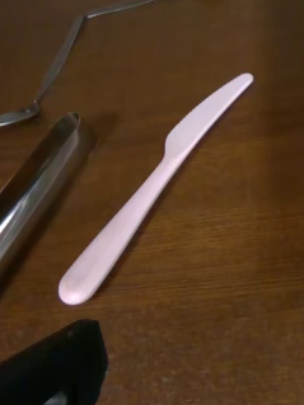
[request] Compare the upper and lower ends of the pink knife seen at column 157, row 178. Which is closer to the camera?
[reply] Lower.
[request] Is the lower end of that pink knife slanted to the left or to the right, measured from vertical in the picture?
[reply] Left.
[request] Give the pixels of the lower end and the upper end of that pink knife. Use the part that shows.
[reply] column 65, row 303 and column 240, row 66
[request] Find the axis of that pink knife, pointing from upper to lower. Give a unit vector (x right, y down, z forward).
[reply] [-0.55, 0.80, -0.23]
